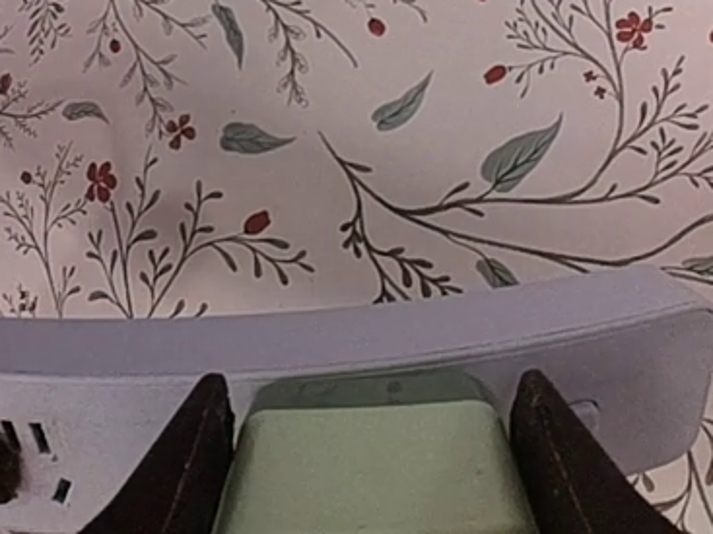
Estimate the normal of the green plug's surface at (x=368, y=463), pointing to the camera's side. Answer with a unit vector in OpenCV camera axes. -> [-0.06, -0.92, -0.38]
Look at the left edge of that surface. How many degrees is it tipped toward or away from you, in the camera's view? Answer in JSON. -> {"direction": "away", "degrees": 5}
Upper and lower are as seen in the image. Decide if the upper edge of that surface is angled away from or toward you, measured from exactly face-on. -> Away.
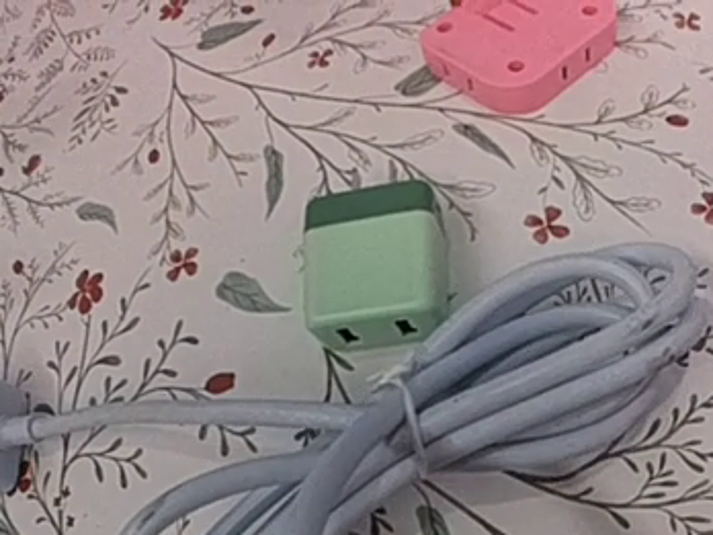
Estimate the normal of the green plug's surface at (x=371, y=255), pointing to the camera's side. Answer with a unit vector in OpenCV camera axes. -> [-0.30, -0.43, -0.85]
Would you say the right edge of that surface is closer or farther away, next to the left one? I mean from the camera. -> Closer.
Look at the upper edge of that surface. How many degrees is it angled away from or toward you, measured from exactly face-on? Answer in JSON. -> {"direction": "away", "degrees": 27}
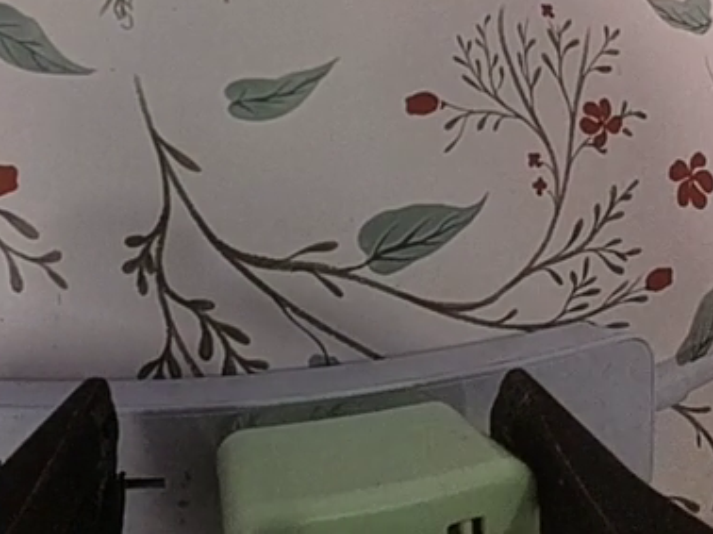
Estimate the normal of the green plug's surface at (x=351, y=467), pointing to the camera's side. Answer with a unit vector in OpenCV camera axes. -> [-0.05, -0.98, -0.19]
